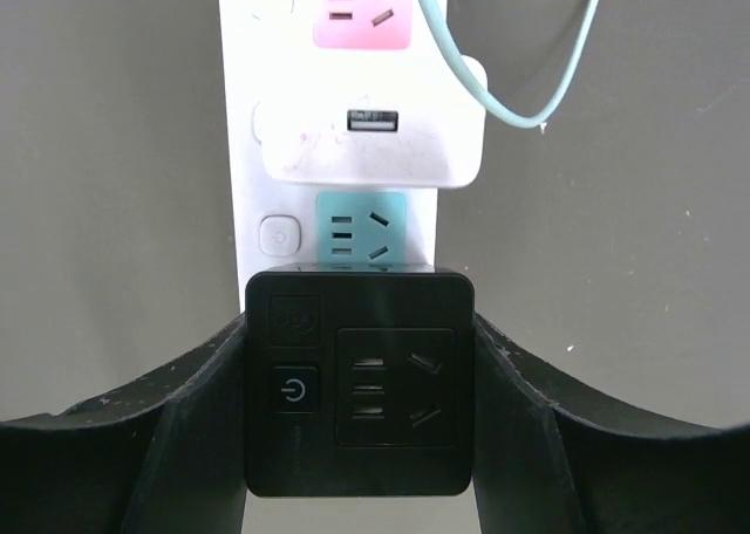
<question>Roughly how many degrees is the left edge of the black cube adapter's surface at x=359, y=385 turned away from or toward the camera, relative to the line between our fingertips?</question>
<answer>0 degrees</answer>
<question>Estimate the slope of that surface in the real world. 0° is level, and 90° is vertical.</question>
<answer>19 degrees</answer>
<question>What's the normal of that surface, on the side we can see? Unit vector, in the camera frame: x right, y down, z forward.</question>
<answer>[0.02, -0.03, -1.00]</answer>
